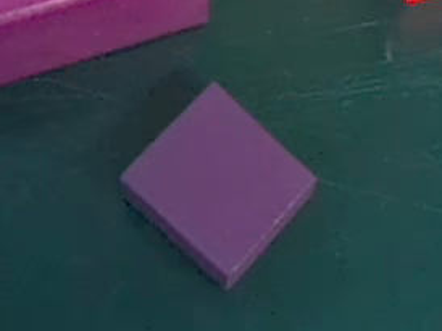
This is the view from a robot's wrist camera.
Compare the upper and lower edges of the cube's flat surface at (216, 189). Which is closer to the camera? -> the lower edge
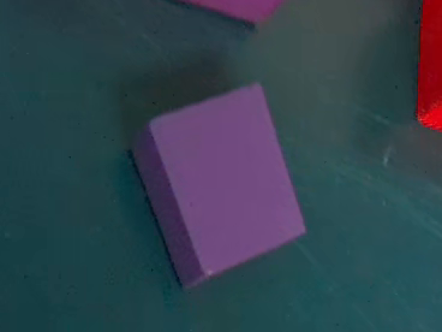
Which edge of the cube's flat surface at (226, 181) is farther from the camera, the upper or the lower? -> the upper edge
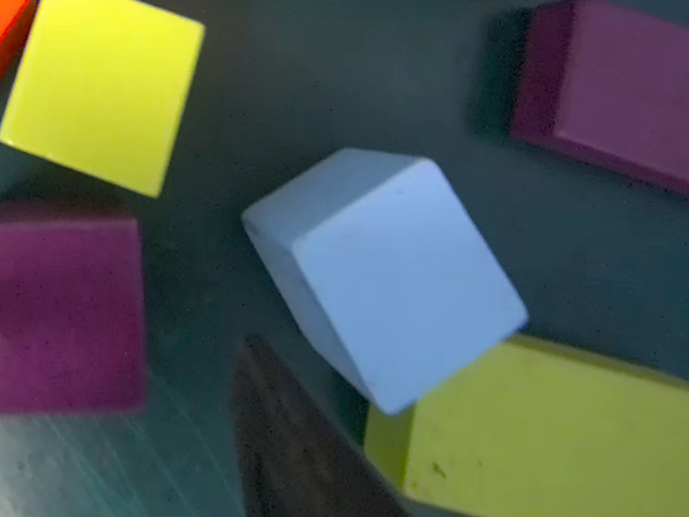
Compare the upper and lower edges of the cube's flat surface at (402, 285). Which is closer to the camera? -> the upper edge
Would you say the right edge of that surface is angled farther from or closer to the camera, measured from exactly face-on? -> farther from the camera
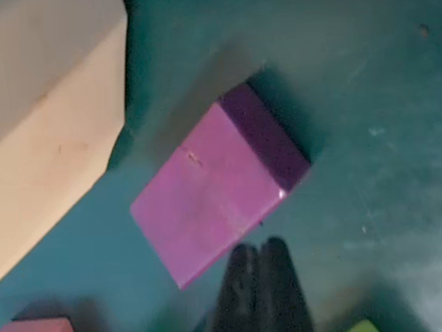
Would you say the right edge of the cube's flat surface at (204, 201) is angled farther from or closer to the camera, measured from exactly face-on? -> closer to the camera
